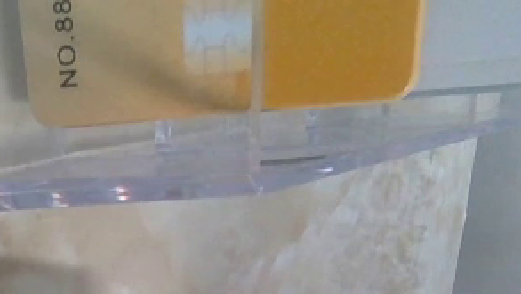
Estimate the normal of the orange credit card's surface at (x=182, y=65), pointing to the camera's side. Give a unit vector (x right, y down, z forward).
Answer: [-0.06, 0.16, -0.99]
